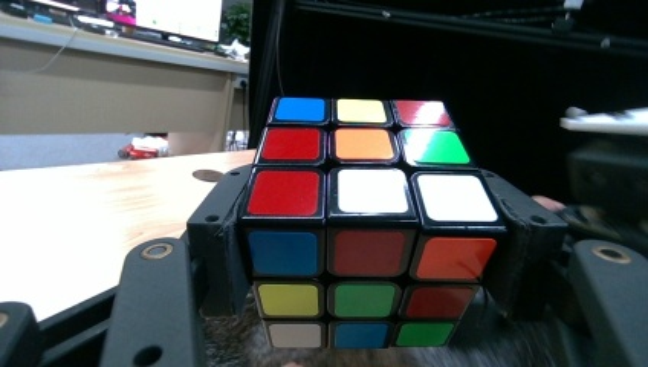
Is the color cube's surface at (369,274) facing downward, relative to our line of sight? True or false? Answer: true
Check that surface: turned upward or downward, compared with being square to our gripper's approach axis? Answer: downward
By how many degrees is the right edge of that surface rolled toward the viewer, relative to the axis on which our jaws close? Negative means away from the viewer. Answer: 1
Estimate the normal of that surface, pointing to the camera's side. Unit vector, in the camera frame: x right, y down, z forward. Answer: (-0.01, 0.57, -0.82)
